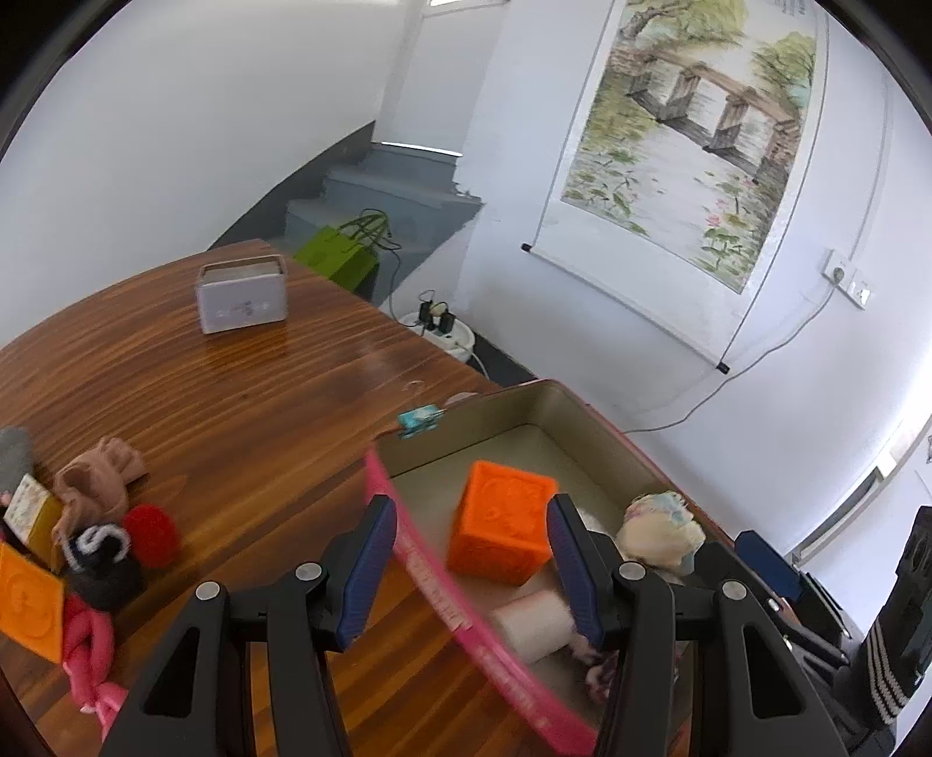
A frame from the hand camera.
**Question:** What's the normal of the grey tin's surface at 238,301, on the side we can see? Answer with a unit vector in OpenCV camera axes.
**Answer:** x=0.52, y=0.55, z=-0.65

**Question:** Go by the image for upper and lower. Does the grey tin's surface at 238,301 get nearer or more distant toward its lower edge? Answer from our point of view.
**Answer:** more distant

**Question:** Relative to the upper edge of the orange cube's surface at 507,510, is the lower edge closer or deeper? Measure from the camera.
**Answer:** closer

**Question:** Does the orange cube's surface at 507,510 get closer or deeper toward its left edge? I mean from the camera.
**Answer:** closer

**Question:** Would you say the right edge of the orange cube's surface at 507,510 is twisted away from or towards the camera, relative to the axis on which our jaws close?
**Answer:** away

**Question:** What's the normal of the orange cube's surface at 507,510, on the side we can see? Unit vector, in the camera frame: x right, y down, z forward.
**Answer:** x=0.25, y=-0.76, z=-0.60

